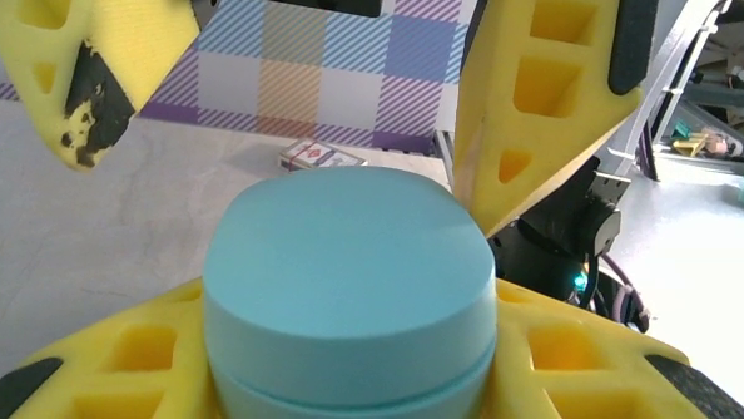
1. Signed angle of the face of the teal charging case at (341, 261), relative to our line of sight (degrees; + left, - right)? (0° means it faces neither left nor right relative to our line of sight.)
0
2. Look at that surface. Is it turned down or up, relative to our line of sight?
Up.
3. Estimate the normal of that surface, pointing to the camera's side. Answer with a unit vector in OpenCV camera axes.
x=0.03, y=-0.80, z=-0.60
